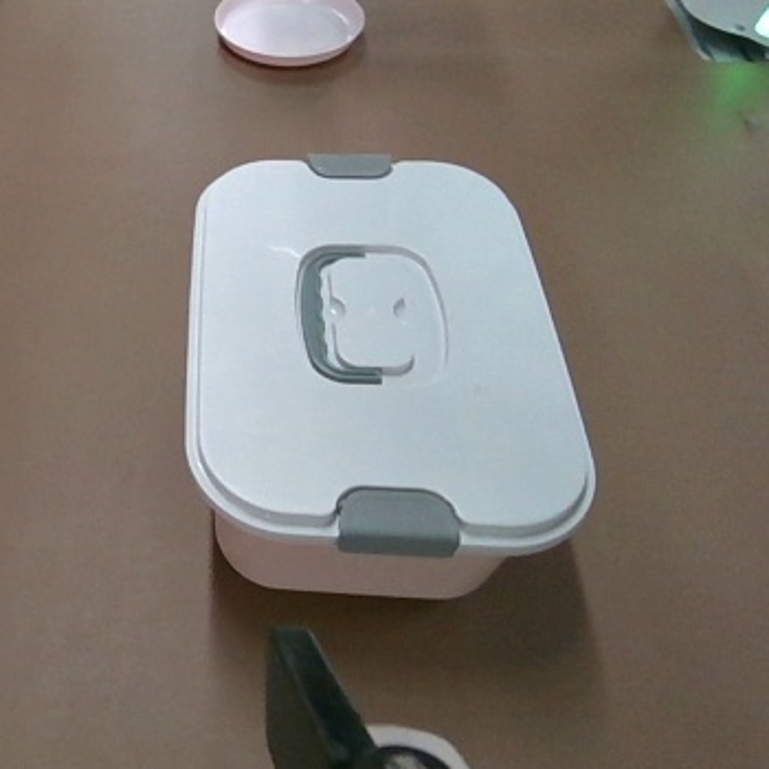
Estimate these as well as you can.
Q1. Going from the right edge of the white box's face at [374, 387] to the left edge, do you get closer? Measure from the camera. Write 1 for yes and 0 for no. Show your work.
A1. Normal (right, down, forward): (0.18, -0.58, -0.79)
Result: 1

